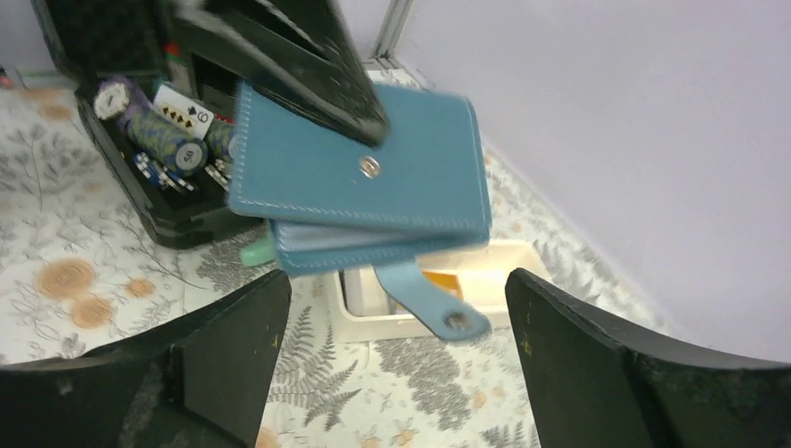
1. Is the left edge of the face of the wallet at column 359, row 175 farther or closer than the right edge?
closer
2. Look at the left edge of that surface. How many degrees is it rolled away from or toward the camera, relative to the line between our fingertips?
toward by 21 deg
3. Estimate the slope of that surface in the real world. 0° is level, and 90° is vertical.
19 deg
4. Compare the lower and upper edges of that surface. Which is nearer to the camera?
lower
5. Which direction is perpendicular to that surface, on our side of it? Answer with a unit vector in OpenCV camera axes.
x=0.35, y=-0.37, z=-0.86
